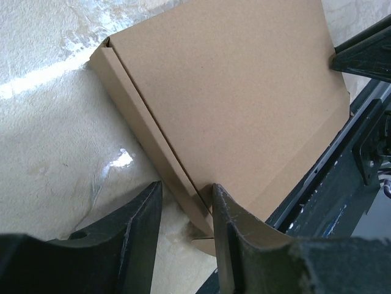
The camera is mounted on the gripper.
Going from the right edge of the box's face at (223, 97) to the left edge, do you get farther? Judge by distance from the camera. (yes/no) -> no
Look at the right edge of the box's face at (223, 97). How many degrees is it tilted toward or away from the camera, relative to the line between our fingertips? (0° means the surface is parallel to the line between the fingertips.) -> 33° away from the camera
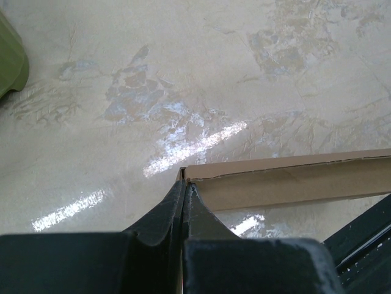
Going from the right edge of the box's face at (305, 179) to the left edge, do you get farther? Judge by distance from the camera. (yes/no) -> no
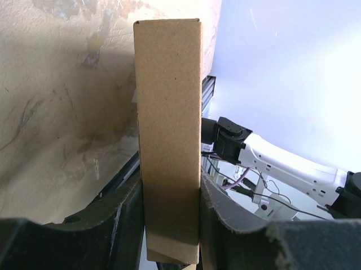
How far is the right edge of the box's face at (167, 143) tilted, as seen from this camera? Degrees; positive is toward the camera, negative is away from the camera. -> 5
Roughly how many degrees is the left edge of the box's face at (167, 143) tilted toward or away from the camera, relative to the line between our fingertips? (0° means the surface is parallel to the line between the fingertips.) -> 2° away from the camera
